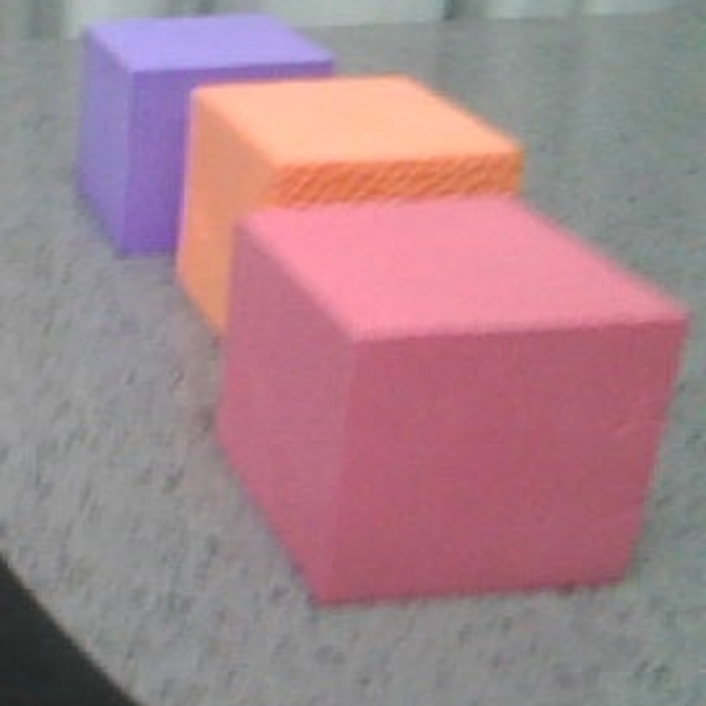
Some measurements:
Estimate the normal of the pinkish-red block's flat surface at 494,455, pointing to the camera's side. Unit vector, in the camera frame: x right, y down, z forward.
x=0.36, y=0.47, z=-0.80
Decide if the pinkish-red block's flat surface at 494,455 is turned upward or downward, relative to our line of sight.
down
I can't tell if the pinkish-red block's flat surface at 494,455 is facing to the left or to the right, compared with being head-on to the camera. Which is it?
right
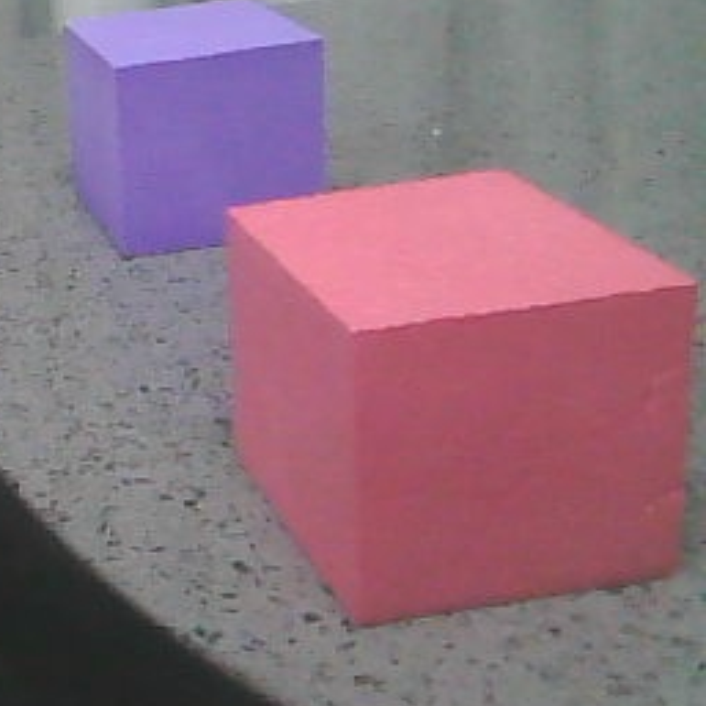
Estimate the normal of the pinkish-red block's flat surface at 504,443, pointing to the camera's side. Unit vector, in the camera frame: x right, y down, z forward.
x=0.37, y=0.45, z=-0.82
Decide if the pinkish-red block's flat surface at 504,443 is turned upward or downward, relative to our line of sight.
down
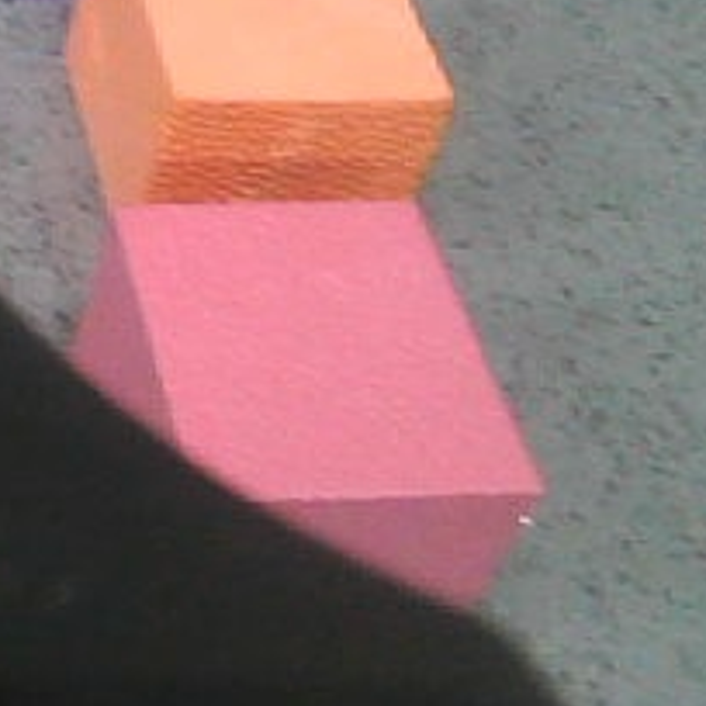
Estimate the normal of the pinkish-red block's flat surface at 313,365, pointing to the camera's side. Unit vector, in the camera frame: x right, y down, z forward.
x=0.26, y=-0.53, z=-0.80
